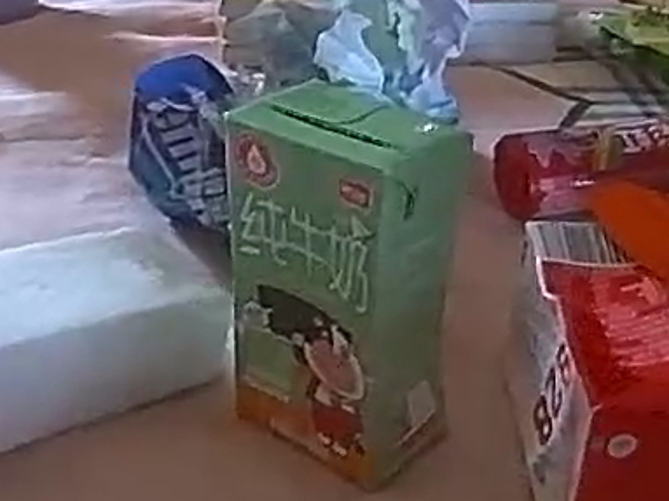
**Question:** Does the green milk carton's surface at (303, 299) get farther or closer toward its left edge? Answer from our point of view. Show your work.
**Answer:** Normal (right, down, forward): x=-0.64, y=0.38, z=-0.67
Result: farther

